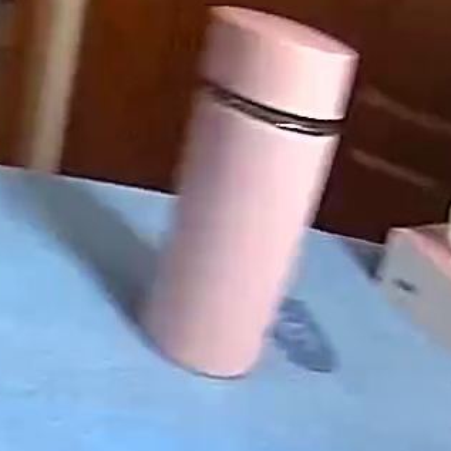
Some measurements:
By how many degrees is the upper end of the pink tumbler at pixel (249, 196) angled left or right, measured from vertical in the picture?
14 deg right
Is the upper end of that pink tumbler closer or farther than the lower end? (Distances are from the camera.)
Closer
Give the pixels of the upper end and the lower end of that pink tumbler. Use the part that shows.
(285, 18) and (200, 372)
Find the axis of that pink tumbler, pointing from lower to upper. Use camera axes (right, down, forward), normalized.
(0.26, -0.90, -0.34)
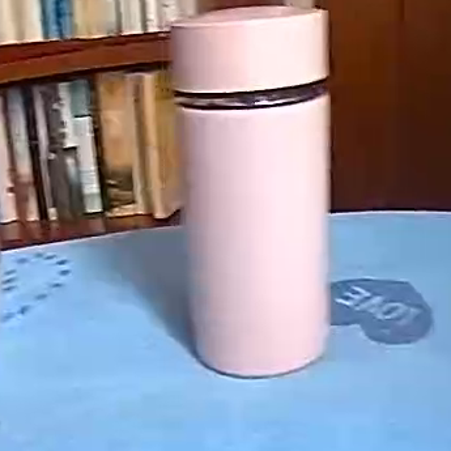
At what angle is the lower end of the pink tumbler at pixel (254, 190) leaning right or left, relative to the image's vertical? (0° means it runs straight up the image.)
0 deg
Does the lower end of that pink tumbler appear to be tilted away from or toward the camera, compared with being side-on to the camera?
Away
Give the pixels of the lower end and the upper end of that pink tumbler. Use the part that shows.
(258, 376) and (256, 7)
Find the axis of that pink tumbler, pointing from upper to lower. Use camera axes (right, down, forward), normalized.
(0.04, 0.94, 0.33)
